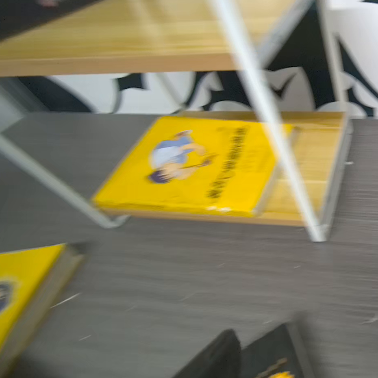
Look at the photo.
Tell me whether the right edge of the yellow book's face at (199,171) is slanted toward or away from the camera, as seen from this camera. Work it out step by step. Normal (right, down, forward): (-0.48, -0.62, -0.62)
Result: Toward the camera
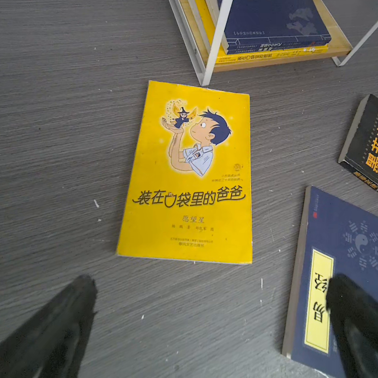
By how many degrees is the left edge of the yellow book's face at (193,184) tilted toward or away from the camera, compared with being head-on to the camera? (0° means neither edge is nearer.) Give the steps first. Normal (right, down, forward): (0.11, -0.29, -0.95)
Result: 8° toward the camera
